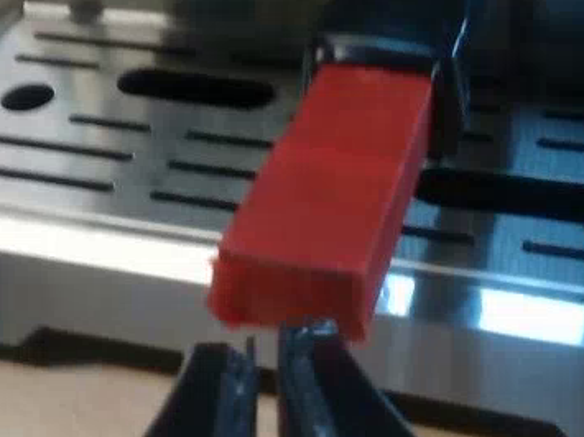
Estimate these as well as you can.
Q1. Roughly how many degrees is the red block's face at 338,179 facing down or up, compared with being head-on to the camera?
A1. Up by 49°.

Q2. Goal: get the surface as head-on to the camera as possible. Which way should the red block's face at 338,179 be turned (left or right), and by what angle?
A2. Turn it right by 1°.

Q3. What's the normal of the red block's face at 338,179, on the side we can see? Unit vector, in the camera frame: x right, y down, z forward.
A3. (-0.04, -0.73, -0.69)

